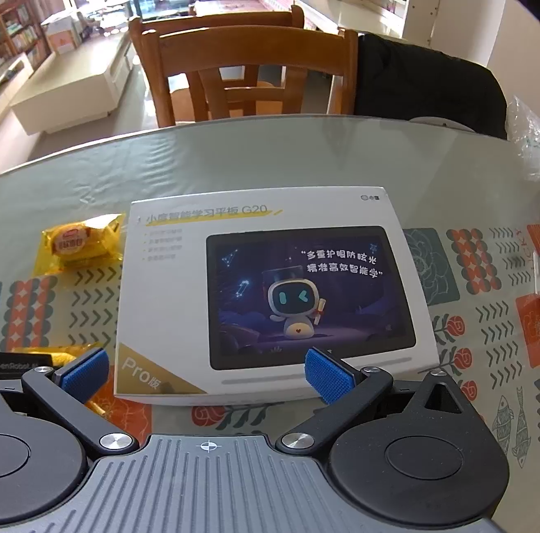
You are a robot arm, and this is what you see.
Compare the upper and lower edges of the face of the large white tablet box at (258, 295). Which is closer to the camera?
Lower.
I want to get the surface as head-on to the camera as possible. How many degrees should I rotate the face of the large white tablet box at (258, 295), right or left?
Turn it left by 3 degrees.
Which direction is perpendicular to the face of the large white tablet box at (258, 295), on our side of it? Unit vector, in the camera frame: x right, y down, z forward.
(0.08, -0.48, -0.88)
